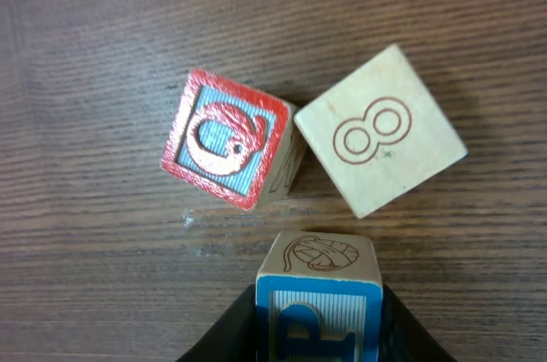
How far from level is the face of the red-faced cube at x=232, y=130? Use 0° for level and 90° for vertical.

1 degree

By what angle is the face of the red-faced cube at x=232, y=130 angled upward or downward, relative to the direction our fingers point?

up by 19 degrees

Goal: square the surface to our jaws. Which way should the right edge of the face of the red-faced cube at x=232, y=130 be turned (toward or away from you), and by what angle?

turn it away from me by 12 degrees

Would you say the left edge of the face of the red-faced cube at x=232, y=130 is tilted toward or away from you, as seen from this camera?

away

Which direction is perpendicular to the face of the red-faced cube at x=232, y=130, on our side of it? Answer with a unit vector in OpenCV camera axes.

x=-0.35, y=0.09, z=-0.93

